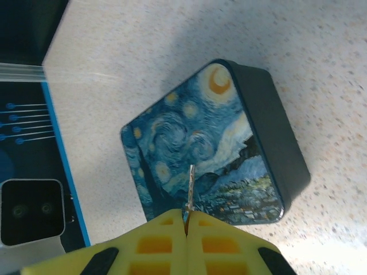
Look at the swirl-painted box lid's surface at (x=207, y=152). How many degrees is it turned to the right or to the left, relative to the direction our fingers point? to the left by 43 deg
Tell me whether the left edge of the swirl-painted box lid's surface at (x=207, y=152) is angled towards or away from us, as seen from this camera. away from us
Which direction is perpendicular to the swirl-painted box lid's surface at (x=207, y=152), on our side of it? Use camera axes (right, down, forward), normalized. [-0.68, 0.15, -0.71]
